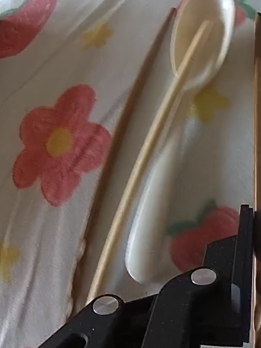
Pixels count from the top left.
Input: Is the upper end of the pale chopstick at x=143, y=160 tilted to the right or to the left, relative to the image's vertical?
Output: to the right
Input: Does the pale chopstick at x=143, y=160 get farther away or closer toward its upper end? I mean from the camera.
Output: farther away
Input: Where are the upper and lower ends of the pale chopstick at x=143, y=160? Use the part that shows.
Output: x=210, y=21 and x=91, y=304
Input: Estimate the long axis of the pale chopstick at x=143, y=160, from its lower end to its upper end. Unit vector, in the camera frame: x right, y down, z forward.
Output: [0.40, -0.91, 0.08]
